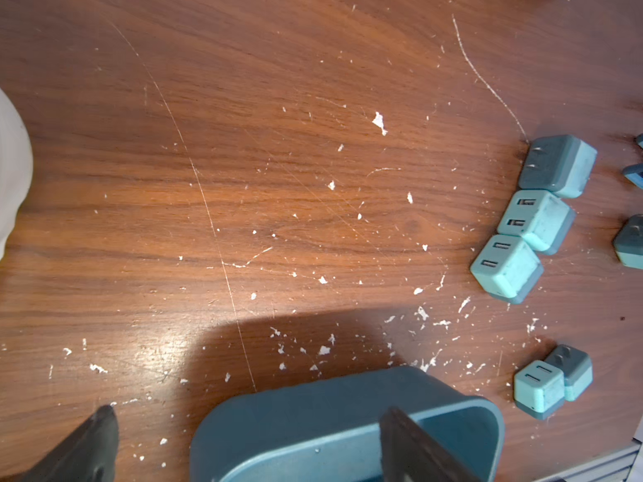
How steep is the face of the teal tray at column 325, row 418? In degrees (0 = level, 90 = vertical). 80°
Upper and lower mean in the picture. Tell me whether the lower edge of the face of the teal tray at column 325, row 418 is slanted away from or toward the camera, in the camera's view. toward
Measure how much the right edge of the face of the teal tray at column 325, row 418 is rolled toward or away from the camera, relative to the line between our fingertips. toward by 1°
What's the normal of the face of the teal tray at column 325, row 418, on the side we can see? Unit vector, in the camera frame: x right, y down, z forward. x=0.00, y=-1.00, z=-0.05
